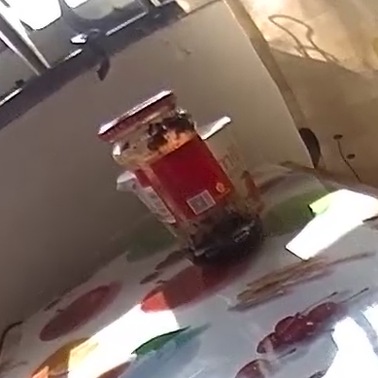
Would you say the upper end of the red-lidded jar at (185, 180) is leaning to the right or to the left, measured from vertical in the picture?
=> left
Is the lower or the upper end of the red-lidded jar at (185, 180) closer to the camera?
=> upper
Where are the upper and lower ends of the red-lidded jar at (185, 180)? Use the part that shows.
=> (127, 109) and (239, 254)
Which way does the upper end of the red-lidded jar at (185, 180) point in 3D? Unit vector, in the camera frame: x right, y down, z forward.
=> x=-0.56, y=-0.81, z=-0.18
